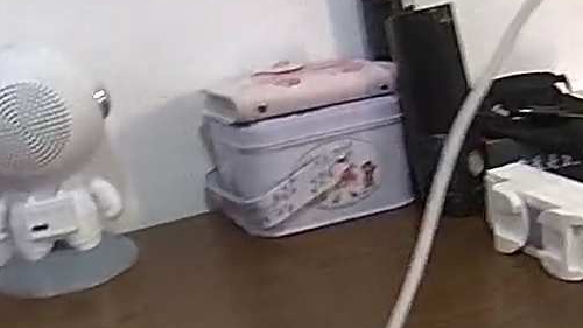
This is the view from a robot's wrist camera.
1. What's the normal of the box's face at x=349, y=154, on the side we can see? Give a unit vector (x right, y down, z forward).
[0.37, 0.17, -0.91]
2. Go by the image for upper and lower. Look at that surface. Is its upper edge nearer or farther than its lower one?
nearer
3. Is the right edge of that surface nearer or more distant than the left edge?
more distant
